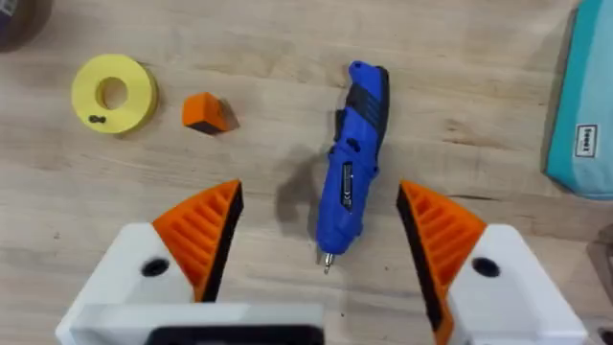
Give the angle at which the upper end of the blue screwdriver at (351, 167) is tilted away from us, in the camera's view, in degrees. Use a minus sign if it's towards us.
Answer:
6
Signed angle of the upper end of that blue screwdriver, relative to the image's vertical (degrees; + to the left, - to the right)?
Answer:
-13
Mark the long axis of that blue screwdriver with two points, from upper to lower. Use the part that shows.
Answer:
(375, 64) and (327, 269)
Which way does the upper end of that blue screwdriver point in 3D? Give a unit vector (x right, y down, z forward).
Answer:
(0.24, -0.97, 0.05)
